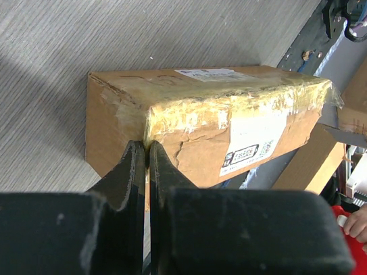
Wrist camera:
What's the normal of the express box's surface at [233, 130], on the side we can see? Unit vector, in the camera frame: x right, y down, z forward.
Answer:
(0.68, 0.41, -0.61)
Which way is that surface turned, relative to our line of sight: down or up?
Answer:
down
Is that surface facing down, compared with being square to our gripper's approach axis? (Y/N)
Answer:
N
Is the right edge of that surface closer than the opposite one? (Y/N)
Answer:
N
